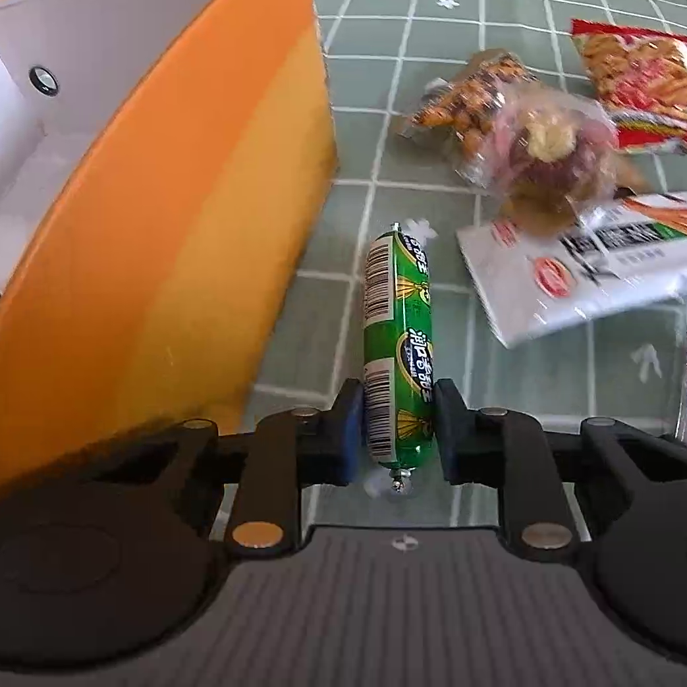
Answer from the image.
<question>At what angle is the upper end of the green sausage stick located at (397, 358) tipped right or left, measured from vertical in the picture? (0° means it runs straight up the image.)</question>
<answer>1° left</answer>
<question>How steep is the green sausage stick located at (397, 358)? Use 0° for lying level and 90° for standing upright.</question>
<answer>0°</answer>
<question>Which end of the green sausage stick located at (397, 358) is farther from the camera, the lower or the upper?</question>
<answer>Upper</answer>
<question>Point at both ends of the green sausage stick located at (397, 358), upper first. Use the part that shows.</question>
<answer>(395, 219) and (400, 496)</answer>
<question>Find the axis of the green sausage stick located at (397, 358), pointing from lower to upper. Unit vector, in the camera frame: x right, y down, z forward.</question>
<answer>x=0.03, y=-0.92, z=0.38</answer>
